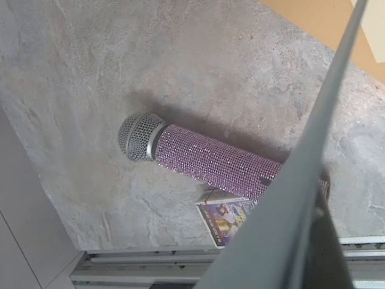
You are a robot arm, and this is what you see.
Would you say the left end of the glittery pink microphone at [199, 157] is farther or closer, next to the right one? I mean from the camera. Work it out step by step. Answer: Ends: left [119, 128]; right [275, 186]
Axis, right to left (right, down, forward): (-0.83, -0.31, 0.46)
Result: Farther
